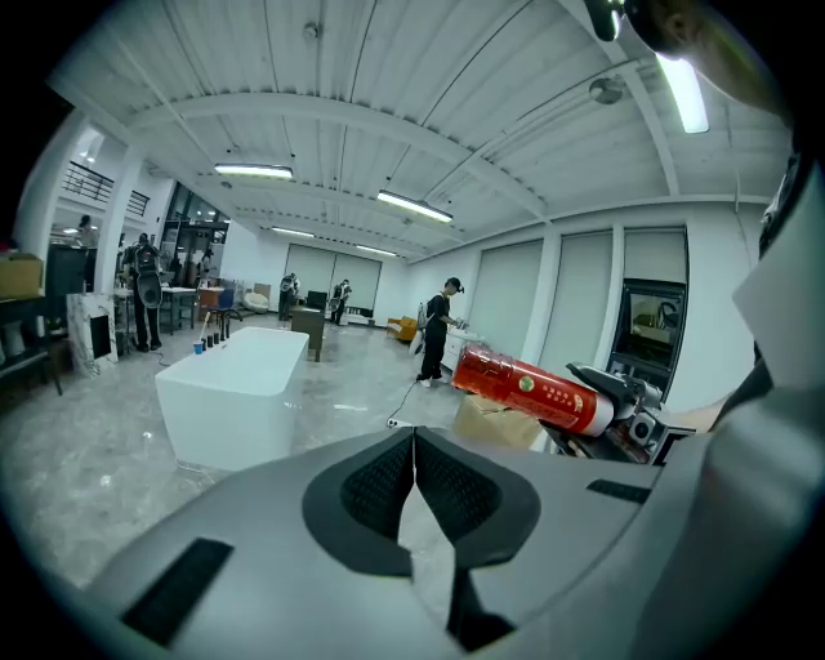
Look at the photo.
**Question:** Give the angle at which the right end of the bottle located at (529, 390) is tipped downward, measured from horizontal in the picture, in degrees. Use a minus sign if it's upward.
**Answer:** 23

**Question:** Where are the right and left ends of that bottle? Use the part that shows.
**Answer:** (610, 424) and (457, 360)

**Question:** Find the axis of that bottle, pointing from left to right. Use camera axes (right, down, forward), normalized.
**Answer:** [0.90, 0.38, -0.21]

